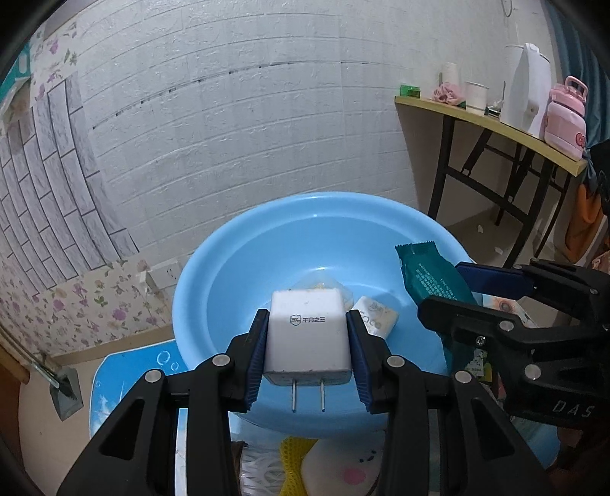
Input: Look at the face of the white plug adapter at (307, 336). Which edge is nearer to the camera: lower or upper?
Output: the lower edge
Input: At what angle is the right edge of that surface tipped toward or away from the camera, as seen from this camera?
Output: 2° toward the camera
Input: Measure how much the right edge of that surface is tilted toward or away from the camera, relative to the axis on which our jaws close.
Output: 3° toward the camera
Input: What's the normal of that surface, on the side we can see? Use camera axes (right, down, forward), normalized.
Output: [-0.04, -0.68, -0.73]
